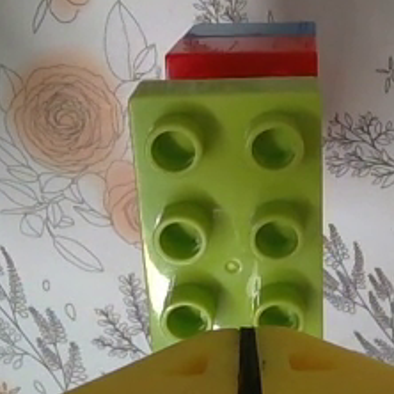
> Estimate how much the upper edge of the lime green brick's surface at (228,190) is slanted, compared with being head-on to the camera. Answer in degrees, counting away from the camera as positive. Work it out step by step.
Normal (right, down, forward): [-0.11, 0.42, -0.90]
Result: -25
